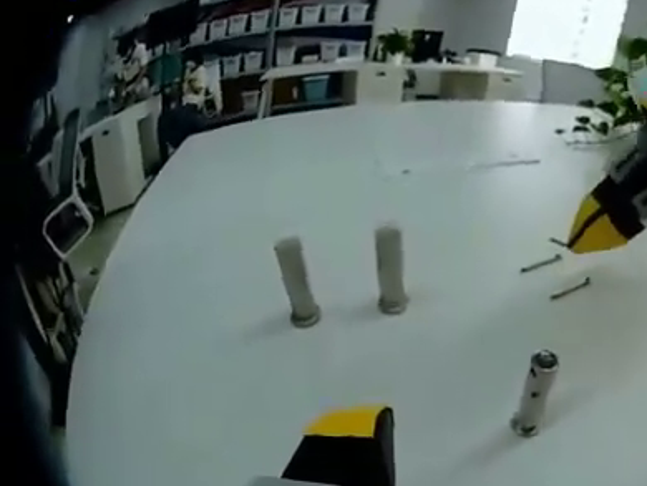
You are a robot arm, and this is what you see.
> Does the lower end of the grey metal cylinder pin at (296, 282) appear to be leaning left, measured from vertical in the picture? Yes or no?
No.
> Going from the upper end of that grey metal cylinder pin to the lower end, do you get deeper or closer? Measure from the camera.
Deeper.
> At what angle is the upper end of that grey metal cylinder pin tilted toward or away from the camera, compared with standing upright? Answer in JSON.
{"direction": "away", "degrees": 2}
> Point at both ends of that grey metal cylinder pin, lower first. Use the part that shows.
(309, 326) and (286, 237)
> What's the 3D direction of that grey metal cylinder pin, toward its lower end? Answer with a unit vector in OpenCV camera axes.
[0.15, 0.87, 0.48]
